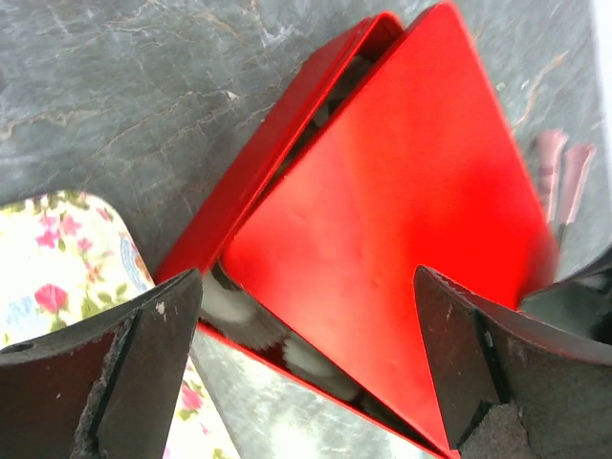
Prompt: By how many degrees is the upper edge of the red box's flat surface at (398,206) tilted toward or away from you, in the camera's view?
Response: 2 degrees toward

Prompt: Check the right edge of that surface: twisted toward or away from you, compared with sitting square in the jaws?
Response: Away

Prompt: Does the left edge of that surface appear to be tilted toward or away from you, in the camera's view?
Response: Toward

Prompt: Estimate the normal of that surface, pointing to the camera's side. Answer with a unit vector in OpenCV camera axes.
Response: (0.52, 0.07, -0.85)

